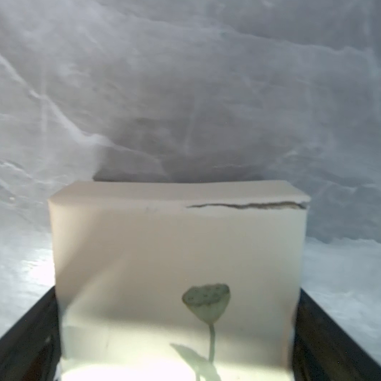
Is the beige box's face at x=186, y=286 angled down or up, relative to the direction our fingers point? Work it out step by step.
Normal (right, down, forward): [0.02, 0.25, -0.97]
Fingers: [-0.04, -0.55, 0.84]
Result: Up
